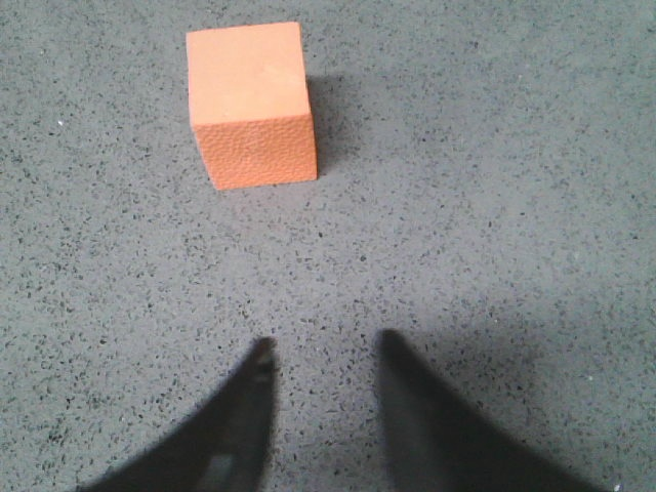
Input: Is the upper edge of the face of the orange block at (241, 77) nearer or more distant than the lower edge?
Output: more distant
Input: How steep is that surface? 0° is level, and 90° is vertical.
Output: 1°
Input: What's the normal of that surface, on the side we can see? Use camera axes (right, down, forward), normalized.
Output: x=0.00, y=-0.43, z=-0.90
